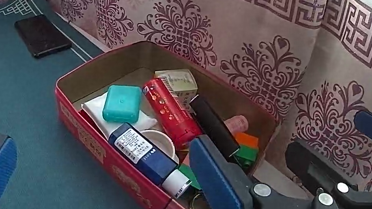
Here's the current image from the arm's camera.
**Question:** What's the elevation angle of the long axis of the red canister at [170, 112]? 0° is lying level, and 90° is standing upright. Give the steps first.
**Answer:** Ends: lower [191, 142]; upper [148, 81]
Axis, upper to lower (right, down, forward): x=0.56, y=0.71, z=-0.42
Up: x=0.21, y=-0.71, z=-0.68
Result: 6°

